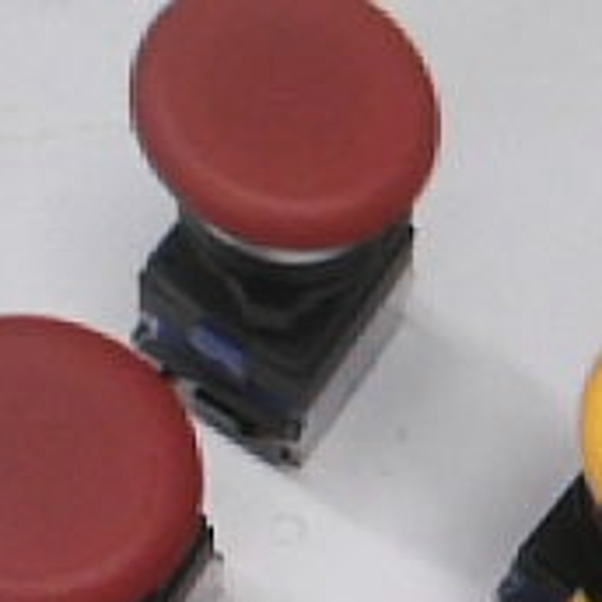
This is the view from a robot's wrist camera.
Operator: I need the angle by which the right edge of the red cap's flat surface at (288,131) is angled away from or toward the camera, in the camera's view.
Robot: 3 degrees away from the camera
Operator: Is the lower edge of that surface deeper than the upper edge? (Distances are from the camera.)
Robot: Nope
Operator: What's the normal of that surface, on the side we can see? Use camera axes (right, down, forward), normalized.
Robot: x=0.04, y=-0.45, z=-0.89
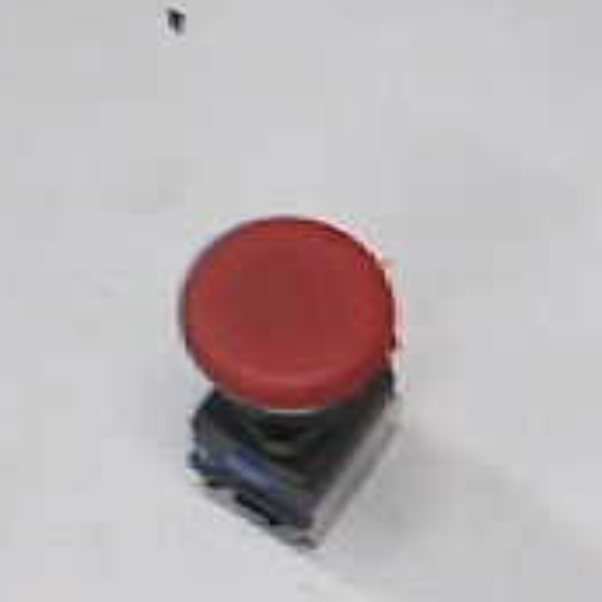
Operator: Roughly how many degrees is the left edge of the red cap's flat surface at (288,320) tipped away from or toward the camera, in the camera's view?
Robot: 1 degree away from the camera
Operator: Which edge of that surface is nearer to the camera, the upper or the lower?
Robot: The lower edge
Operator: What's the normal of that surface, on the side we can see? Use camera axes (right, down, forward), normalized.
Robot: x=-0.02, y=-0.46, z=-0.89
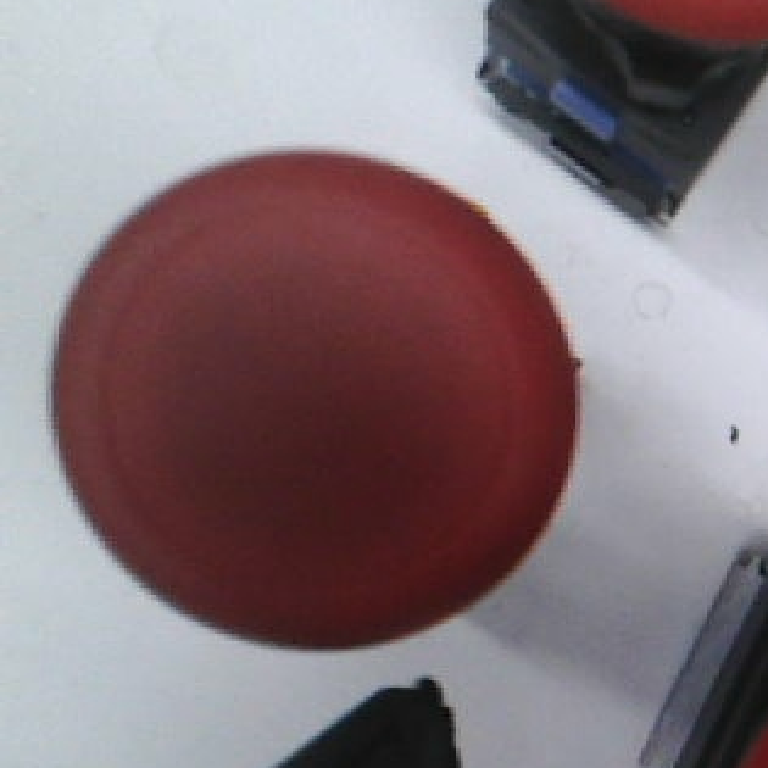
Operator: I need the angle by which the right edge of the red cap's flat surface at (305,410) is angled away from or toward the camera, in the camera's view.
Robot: 11 degrees toward the camera
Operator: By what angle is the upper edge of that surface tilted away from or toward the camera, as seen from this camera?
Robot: 3 degrees away from the camera
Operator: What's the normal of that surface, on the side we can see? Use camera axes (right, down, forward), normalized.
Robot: x=-0.13, y=-0.07, z=-0.99
